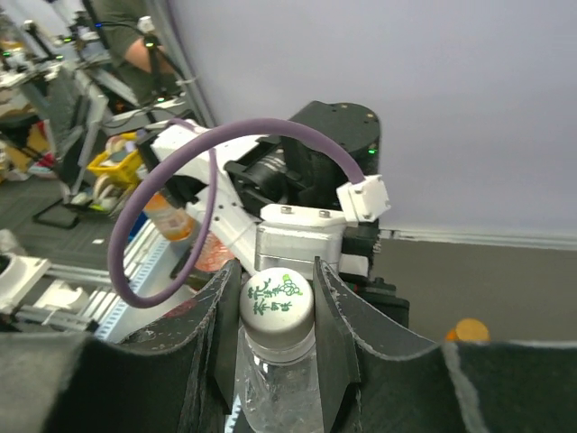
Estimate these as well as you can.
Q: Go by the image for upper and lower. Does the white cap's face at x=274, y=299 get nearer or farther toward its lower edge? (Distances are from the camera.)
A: nearer
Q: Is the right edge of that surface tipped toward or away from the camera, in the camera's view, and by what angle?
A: toward the camera by 3 deg
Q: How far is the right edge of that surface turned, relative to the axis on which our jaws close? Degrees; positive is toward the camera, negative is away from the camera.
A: 2
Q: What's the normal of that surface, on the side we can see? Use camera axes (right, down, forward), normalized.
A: x=-0.02, y=-0.61, z=-0.79
